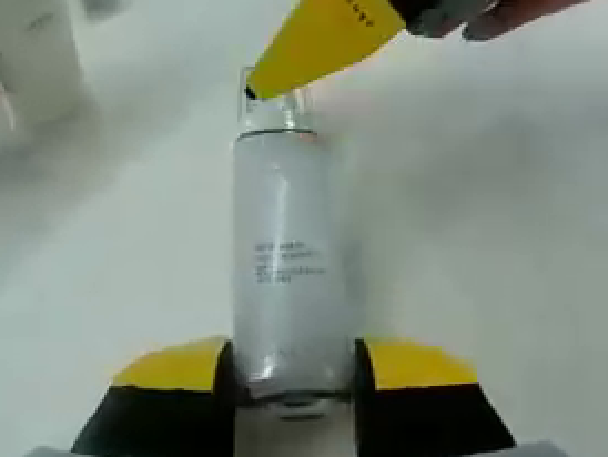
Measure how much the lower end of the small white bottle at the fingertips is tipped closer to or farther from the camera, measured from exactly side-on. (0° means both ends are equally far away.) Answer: closer by 34°
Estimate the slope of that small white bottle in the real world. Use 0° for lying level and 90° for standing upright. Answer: 8°
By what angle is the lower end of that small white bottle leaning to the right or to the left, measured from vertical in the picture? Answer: right by 3°
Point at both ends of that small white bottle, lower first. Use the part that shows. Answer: (295, 411) and (280, 92)
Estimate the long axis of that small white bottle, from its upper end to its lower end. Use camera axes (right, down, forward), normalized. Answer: (0.06, 0.84, -0.54)
